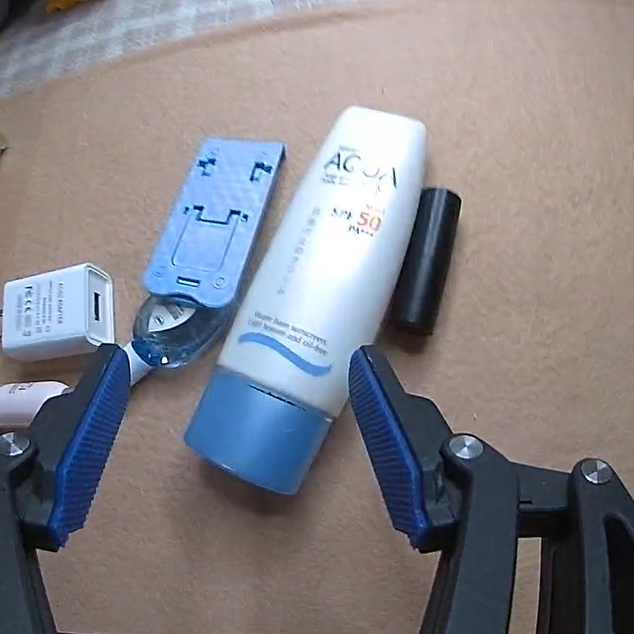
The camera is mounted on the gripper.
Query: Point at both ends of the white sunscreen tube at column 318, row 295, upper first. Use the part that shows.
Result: column 393, row 110 and column 231, row 475
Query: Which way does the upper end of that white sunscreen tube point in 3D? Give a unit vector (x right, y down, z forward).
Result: (0.39, -0.90, 0.20)
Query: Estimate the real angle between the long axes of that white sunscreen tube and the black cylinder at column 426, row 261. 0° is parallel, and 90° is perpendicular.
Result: 4 degrees
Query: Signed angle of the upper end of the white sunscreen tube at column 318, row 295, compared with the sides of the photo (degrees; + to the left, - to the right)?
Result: -24
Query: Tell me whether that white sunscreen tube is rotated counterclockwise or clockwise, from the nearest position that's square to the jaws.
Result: CW
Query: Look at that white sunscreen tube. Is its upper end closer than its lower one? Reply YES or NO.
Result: NO
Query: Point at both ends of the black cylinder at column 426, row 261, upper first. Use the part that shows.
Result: column 445, row 188 and column 405, row 333
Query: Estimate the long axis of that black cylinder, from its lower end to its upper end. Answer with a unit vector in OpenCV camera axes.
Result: (0.34, -0.93, 0.16)
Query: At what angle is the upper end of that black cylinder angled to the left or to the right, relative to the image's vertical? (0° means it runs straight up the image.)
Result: 16 degrees right
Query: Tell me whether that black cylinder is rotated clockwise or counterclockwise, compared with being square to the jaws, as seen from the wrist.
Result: CW
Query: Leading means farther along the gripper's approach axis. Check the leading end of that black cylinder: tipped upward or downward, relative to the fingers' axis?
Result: up
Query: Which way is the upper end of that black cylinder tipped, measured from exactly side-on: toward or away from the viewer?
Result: away
